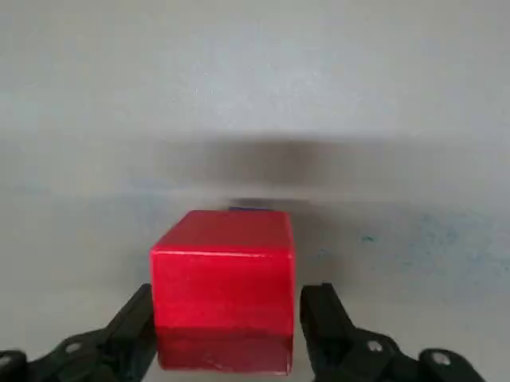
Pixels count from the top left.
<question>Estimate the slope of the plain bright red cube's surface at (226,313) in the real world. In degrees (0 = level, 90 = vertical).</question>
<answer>5°.</answer>
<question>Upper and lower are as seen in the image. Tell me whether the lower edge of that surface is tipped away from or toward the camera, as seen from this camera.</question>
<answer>Away.</answer>
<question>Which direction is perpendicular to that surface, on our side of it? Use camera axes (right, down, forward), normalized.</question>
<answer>x=-0.01, y=0.12, z=-0.99</answer>
